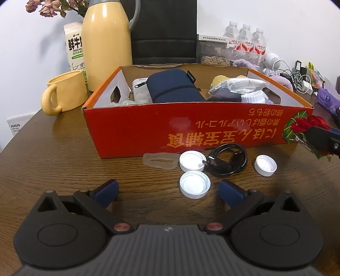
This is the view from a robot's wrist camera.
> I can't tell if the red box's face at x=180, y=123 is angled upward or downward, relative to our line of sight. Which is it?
down
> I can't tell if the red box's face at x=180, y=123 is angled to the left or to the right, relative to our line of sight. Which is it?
right
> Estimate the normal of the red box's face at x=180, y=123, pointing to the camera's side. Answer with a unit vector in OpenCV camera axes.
x=0.11, y=0.64, z=-0.76
